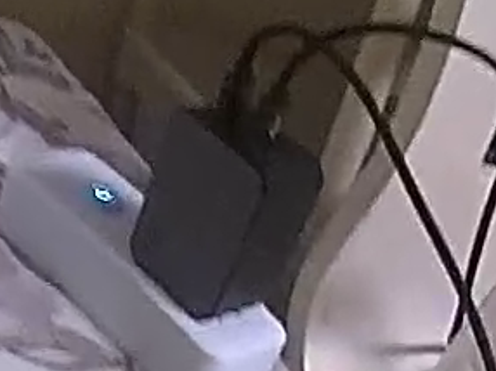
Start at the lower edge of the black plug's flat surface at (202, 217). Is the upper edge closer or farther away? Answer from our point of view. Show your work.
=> Normal (right, down, forward): (-0.55, 0.19, -0.81)
Result: Closer
